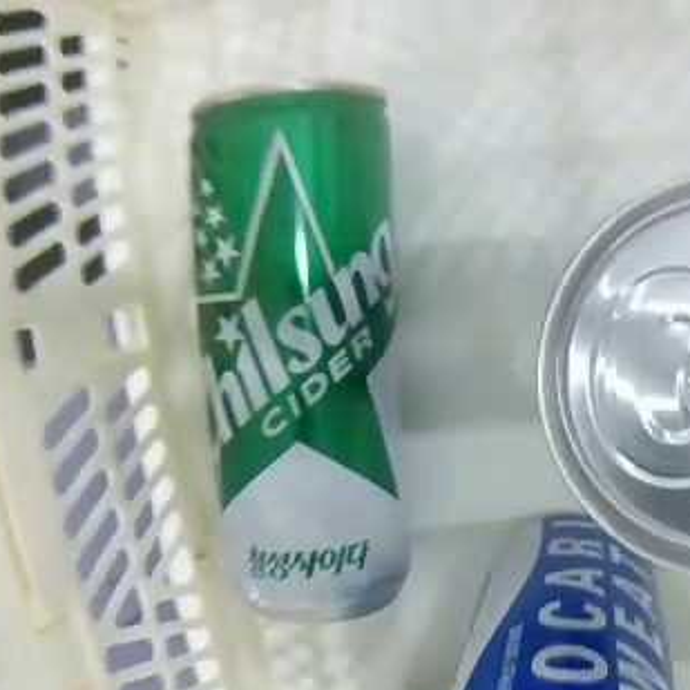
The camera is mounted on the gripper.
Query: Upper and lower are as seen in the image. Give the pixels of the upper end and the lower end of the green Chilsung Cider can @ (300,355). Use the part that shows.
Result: (290,88) and (325,621)
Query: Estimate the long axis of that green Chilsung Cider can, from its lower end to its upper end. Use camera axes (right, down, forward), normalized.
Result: [-0.06, -0.99, -0.09]
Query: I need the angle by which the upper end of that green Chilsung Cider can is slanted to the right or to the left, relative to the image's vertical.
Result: 4° to the left
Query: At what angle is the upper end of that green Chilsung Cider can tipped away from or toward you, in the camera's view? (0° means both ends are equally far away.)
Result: 6° toward me
